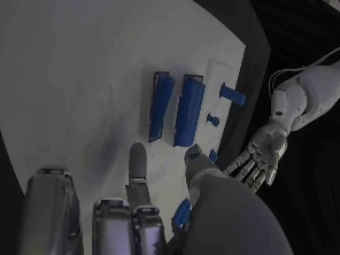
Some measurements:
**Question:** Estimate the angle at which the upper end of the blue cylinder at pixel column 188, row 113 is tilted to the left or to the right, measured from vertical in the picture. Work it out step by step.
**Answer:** Ends: upper column 196, row 79; lower column 181, row 147
Result: right by 12°

